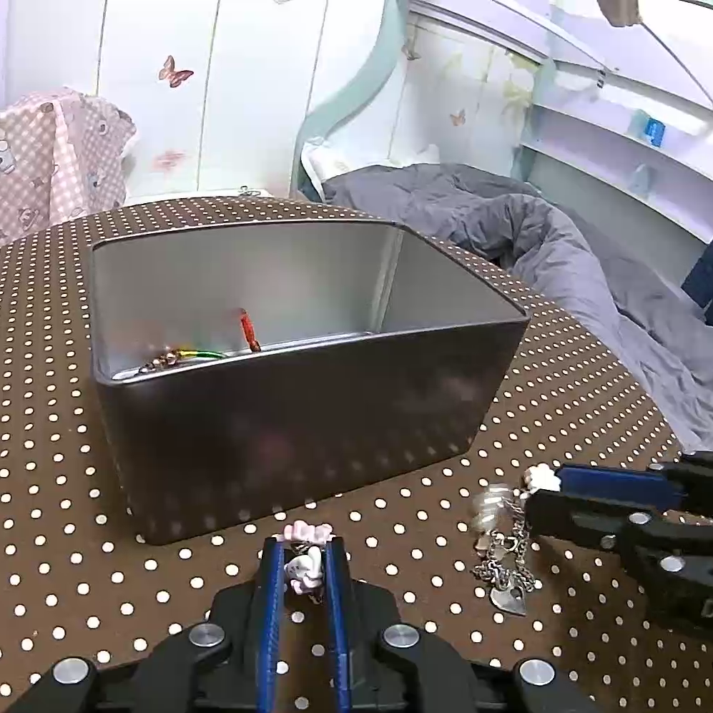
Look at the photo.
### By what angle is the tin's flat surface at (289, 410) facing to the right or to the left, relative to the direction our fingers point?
28° to the right

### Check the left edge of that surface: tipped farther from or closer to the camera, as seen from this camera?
closer to the camera

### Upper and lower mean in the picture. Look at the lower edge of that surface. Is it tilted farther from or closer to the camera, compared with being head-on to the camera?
farther from the camera

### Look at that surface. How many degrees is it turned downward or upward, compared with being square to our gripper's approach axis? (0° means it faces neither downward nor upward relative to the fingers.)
33° downward

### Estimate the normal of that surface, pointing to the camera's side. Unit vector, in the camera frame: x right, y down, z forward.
x=0.48, y=0.56, z=-0.67

